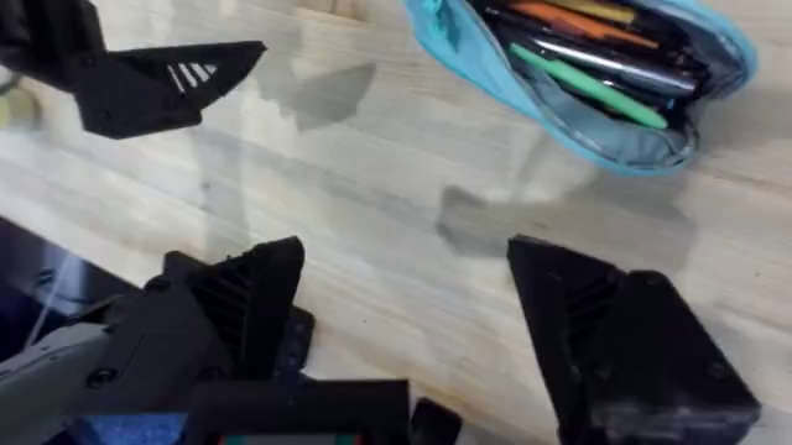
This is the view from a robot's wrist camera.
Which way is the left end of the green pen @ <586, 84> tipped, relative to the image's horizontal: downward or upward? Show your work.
Ends: left <510, 44>; right <667, 127>
Result: Upward.
